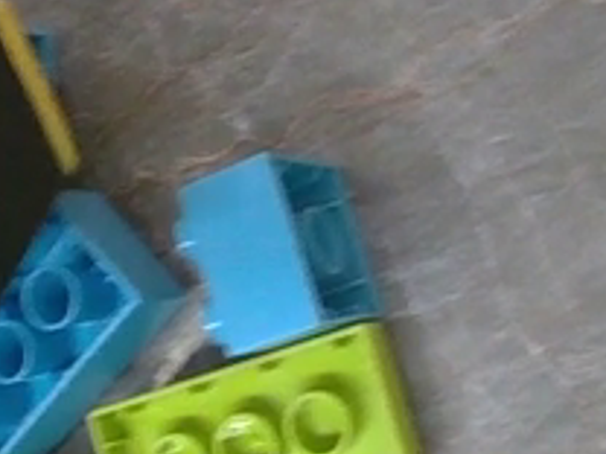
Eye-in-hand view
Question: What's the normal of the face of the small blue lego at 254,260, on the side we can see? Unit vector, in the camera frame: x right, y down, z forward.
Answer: x=-0.38, y=-0.04, z=-0.92

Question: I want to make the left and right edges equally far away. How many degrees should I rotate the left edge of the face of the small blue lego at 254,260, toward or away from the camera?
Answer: turn it toward the camera by 25°

